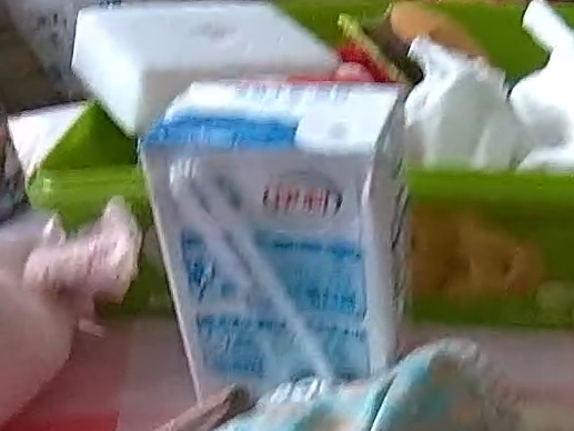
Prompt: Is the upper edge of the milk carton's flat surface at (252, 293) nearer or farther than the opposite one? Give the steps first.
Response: Normal (right, down, forward): (-0.26, 0.51, -0.82)
Result: Nearer

